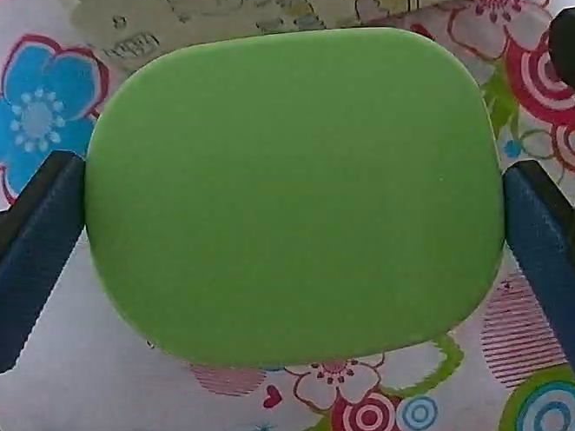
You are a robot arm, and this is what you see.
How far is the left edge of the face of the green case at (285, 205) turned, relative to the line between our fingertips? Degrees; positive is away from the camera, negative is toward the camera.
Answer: 0
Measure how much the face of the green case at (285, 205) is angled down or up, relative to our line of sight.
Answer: Down by 3°
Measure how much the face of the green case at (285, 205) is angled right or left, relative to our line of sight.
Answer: 0°
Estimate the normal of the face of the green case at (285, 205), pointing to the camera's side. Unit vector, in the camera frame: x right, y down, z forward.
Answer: (0.00, 0.07, -1.00)
